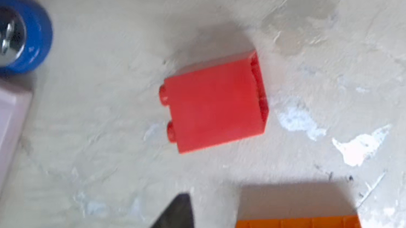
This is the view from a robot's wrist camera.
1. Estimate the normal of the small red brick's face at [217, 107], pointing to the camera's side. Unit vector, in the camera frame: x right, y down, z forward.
(-0.24, 0.27, -0.93)
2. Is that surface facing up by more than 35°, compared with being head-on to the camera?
no
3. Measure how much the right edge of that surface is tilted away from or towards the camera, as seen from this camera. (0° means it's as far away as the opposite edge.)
13° towards
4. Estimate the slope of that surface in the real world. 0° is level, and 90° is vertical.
0°
